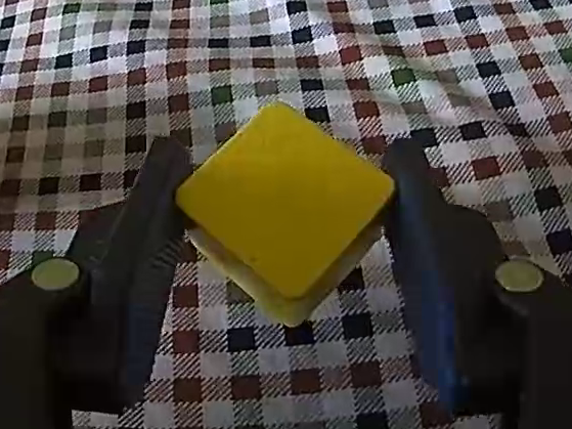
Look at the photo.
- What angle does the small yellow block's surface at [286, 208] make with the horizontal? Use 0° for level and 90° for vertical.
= 11°
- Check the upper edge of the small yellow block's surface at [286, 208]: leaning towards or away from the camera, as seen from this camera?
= Away
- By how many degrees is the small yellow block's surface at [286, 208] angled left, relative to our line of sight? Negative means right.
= 3
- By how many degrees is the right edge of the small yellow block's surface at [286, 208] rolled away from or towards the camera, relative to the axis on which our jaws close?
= Towards by 3°
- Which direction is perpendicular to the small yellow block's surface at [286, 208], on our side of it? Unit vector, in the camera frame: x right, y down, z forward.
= [-0.04, -0.30, -0.95]
